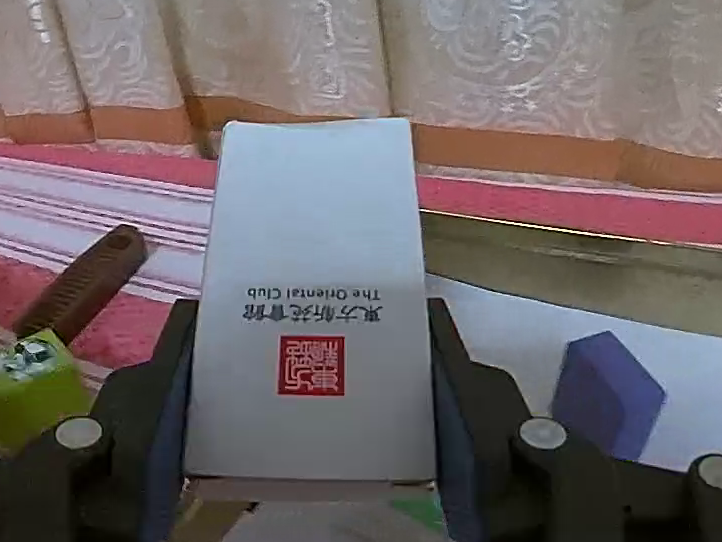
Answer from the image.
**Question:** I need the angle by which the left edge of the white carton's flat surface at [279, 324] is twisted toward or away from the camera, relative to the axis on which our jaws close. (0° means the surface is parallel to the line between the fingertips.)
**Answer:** 6 degrees away

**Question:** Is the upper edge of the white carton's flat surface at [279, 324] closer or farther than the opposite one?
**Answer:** farther

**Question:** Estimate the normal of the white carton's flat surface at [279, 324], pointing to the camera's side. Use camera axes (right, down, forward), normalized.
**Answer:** (-0.03, -0.44, -0.90)

